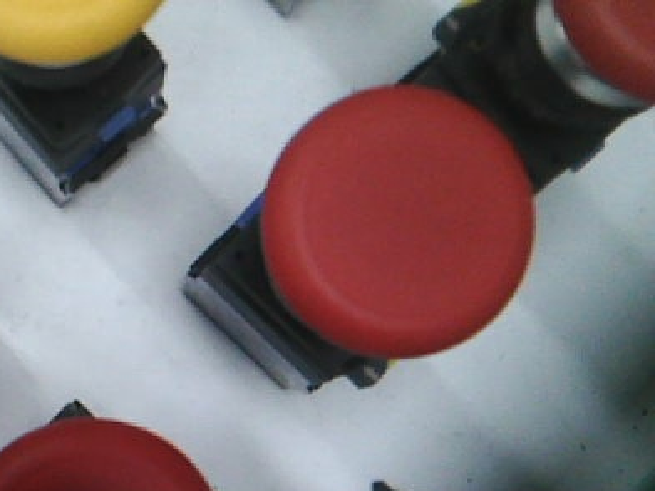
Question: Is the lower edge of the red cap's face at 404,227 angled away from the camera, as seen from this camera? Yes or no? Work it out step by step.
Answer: Normal (right, down, forward): [0.25, -0.18, -0.95]
Result: no

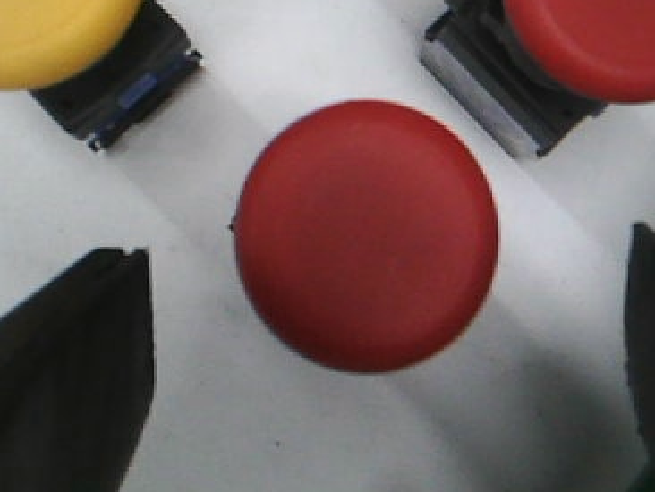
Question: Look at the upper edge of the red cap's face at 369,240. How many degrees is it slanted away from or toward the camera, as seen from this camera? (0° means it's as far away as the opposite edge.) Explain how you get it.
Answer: Normal (right, down, forward): [0.02, 0.02, -1.00]
Result: toward by 1 degree

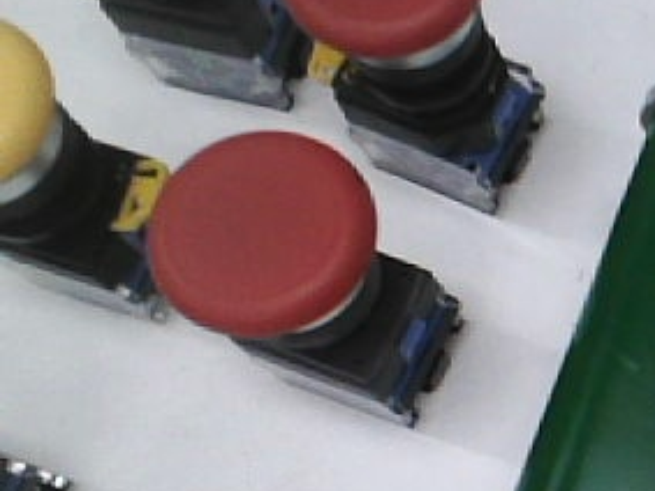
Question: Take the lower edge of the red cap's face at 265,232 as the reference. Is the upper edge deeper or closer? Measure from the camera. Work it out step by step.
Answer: Normal (right, down, forward): [-0.27, -0.37, -0.89]
Result: deeper

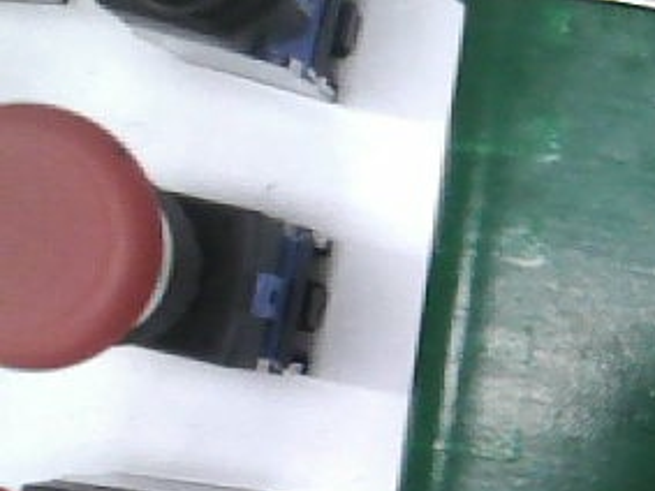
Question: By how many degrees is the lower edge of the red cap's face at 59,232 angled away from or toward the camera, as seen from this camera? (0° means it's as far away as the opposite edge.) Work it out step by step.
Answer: Normal (right, down, forward): [-0.30, -0.12, -0.95]
Result: toward by 7 degrees

